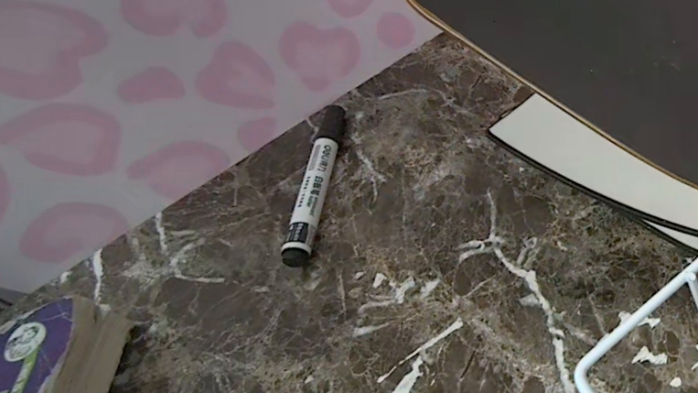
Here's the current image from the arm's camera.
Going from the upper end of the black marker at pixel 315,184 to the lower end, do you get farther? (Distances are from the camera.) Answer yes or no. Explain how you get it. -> Ends: lower 291,266; upper 338,105
Axis, upper to lower (right, down, forward): (-0.15, 0.74, -0.65)
Result: No
